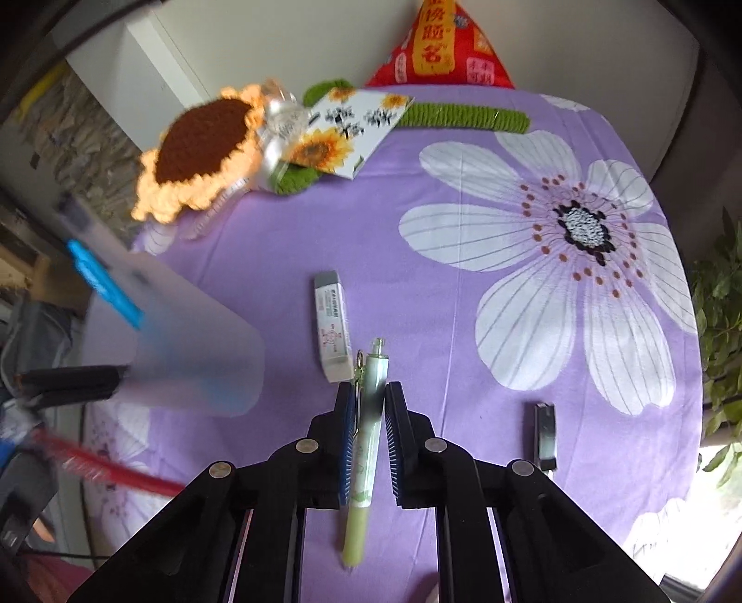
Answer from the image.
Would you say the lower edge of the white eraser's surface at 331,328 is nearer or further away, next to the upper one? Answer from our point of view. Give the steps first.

Normal (right, down, forward): x=-0.19, y=-0.36, z=-0.91
Result: Nearer

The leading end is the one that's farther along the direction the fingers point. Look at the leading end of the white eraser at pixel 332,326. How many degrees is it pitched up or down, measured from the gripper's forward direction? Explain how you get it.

Ends: upper 325,271; lower 339,381
Axis, lower to upper (right, down, forward): x=-0.16, y=-0.91, z=0.39
Fingers: x=-0.01, y=-0.20, z=0.98
Result: 55° up

